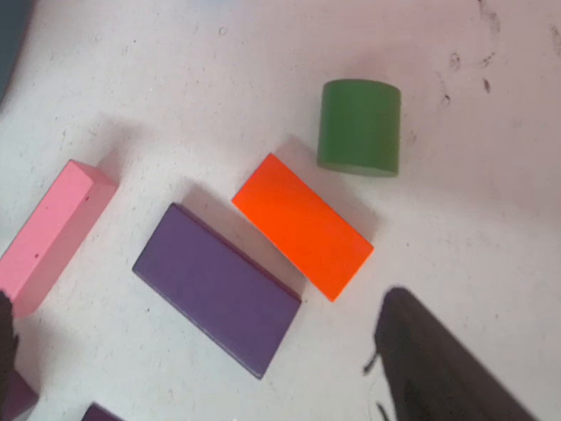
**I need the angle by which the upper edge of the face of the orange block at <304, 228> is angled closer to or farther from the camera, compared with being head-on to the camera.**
2° closer

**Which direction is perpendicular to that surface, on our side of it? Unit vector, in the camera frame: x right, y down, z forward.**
x=-0.04, y=0.01, z=-1.00

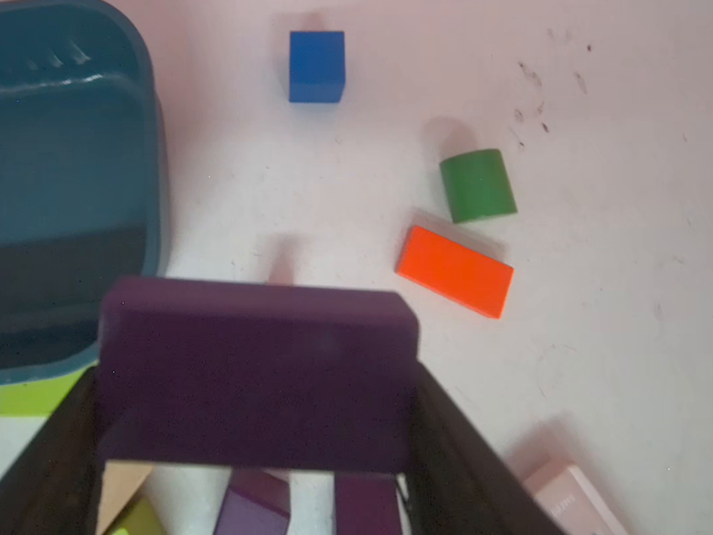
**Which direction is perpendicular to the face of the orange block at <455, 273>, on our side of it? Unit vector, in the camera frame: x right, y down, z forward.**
x=0.12, y=0.04, z=-0.99

